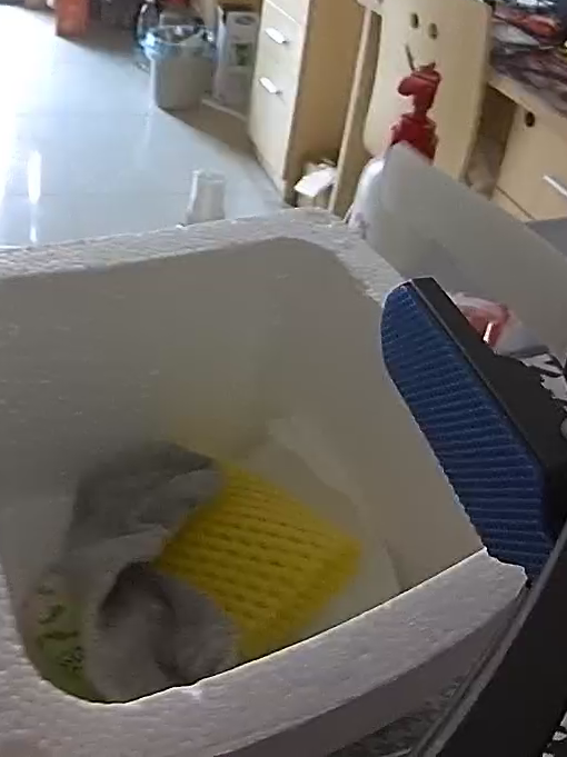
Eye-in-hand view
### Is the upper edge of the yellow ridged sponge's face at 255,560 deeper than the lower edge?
yes

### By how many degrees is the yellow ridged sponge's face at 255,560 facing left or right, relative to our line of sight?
6 deg left

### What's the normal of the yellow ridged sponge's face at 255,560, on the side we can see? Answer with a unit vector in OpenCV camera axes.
x=-0.09, y=-0.79, z=-0.61

